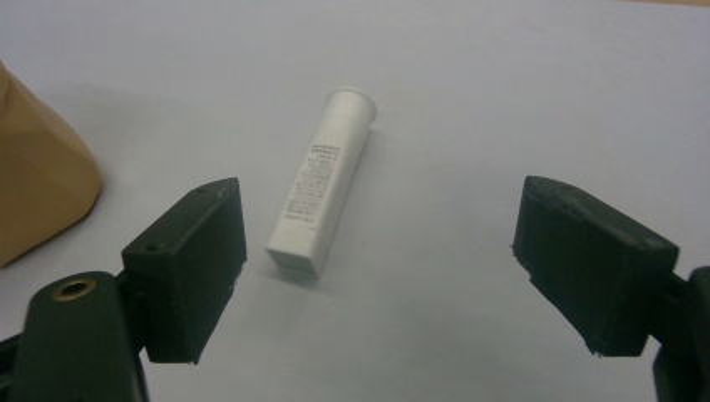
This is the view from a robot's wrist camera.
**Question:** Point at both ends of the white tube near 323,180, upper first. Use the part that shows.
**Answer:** 356,89 and 290,271

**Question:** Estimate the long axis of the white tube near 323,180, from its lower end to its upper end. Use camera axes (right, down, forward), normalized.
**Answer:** (0.25, -0.84, 0.49)

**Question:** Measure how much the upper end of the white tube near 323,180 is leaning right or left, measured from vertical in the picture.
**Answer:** Right by 20 degrees

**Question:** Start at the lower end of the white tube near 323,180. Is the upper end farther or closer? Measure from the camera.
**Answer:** Farther

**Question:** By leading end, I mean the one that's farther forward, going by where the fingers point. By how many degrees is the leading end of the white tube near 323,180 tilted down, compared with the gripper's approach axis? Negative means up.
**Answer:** -42

